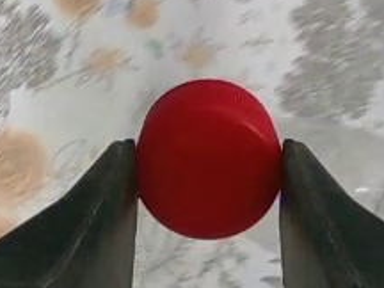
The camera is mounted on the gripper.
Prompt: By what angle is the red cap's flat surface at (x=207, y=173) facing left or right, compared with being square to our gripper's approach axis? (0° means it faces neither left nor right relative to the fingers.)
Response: Right by 2°.

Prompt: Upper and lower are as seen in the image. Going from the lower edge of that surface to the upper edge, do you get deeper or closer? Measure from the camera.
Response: Closer.

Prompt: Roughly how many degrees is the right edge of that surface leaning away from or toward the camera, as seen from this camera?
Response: Away from the camera by 1°.

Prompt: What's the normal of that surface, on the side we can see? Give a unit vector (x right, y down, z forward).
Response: [-0.01, 0.36, -0.93]

